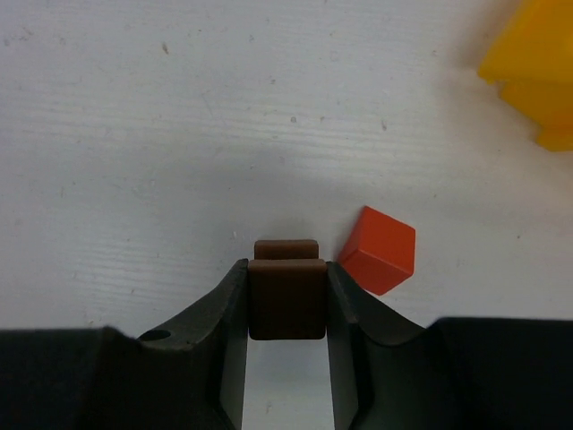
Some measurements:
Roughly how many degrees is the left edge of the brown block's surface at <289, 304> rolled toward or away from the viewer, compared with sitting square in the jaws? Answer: 2° toward the viewer
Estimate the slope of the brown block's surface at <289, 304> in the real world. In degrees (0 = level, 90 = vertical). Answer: 2°
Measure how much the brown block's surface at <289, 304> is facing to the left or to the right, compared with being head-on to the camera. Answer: 1° to the right
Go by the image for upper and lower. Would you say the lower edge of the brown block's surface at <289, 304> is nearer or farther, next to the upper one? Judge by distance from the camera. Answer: farther
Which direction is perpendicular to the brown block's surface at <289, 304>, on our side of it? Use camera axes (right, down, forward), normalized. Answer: (0.01, 0.18, -0.98)
